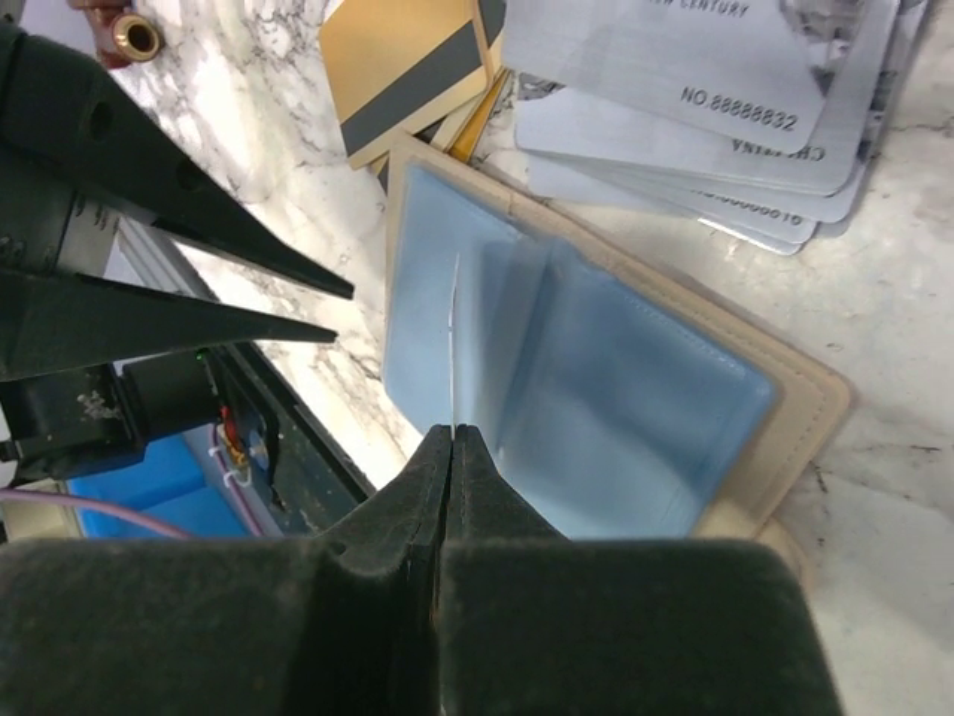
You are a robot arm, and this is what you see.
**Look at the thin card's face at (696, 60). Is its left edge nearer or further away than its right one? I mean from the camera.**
further away

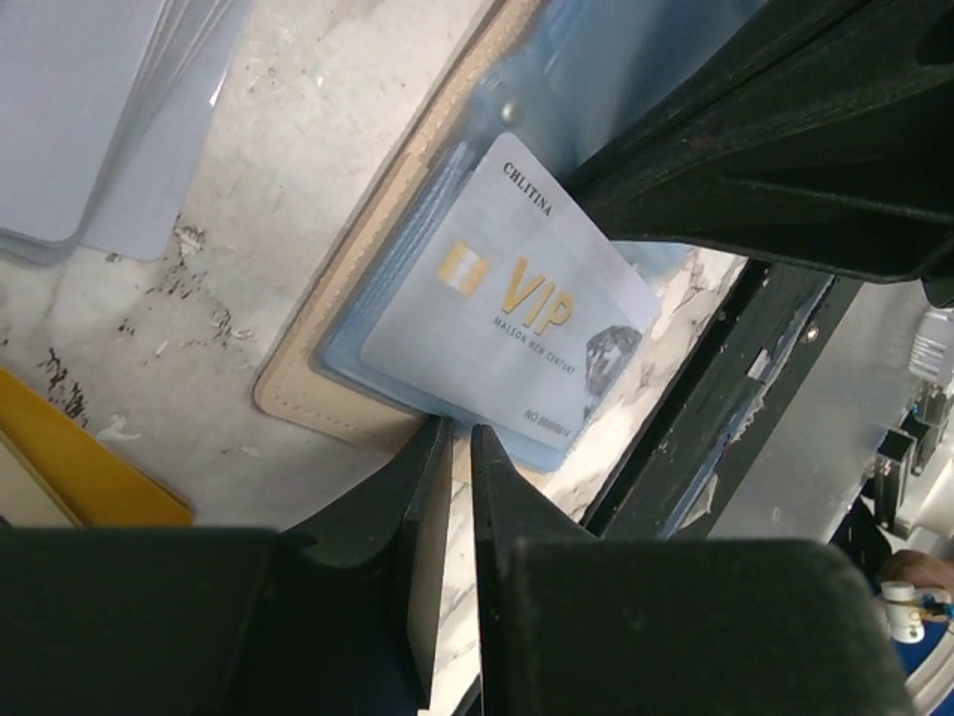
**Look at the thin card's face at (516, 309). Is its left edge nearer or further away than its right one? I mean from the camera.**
nearer

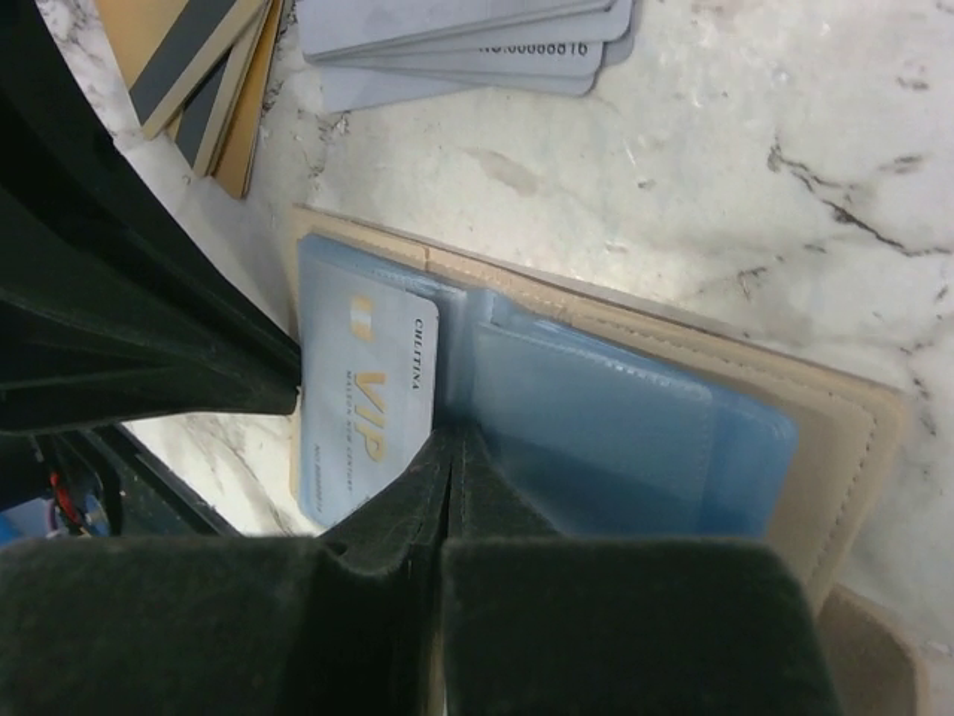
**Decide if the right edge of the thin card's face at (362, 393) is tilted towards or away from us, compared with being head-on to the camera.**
towards

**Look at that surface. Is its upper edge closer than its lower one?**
yes

